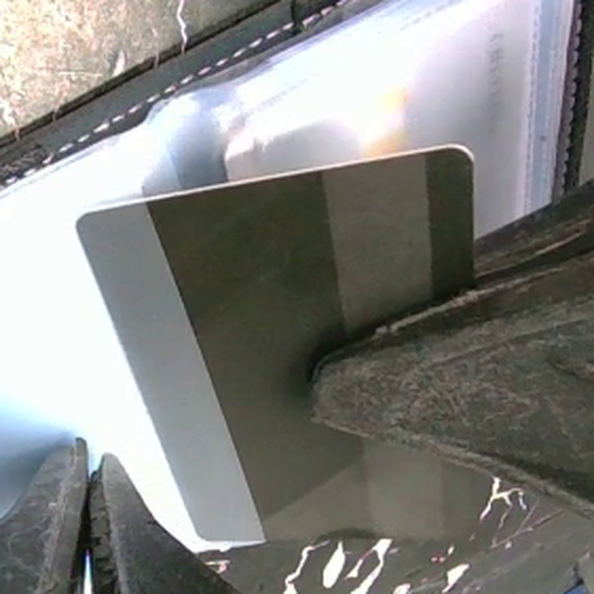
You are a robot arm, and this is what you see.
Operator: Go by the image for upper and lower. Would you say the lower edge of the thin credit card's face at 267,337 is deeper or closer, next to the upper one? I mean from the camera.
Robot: deeper
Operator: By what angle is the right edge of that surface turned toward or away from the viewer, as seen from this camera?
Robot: 0°
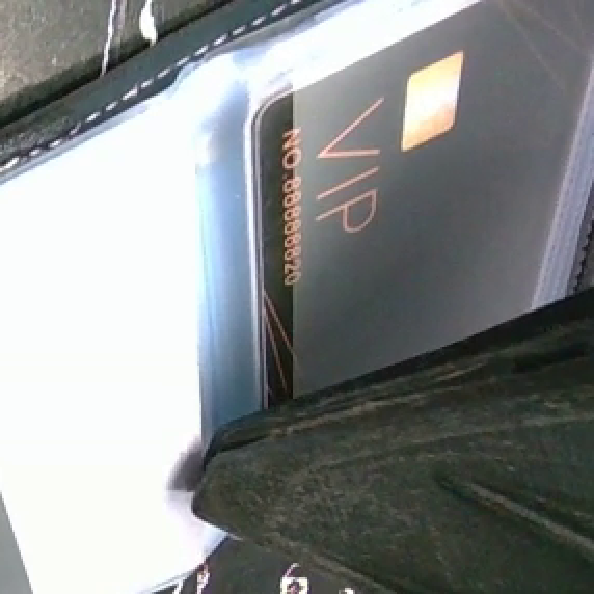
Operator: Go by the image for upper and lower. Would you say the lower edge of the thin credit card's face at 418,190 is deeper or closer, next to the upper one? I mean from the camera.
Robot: deeper
